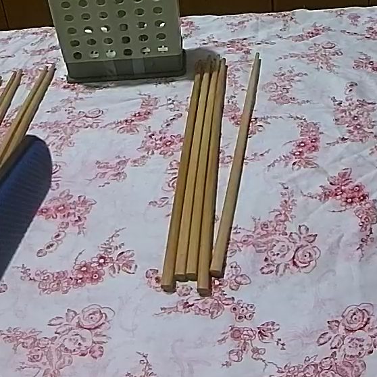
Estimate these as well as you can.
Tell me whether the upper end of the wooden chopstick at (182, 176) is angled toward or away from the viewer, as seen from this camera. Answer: Away from the viewer
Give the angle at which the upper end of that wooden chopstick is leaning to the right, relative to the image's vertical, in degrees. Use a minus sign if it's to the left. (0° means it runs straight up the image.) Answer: 9
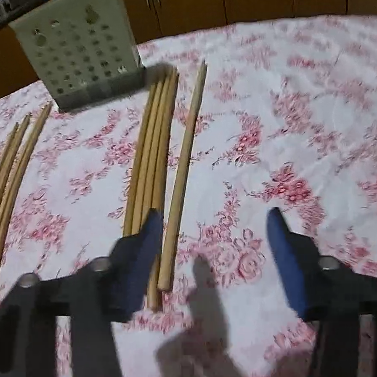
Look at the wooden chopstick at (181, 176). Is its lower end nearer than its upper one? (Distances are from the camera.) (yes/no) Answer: Yes
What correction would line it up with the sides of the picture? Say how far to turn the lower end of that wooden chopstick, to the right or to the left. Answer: Turn it 10 deg to the right
